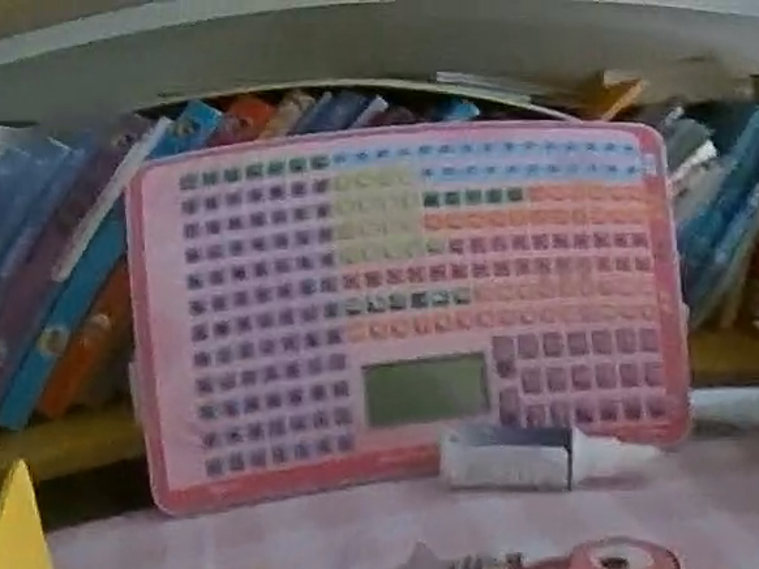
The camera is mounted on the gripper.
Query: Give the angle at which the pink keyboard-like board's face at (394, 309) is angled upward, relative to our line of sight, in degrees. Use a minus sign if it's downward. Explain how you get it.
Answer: Normal (right, down, forward): (0.10, -0.25, -0.96)
Result: 13
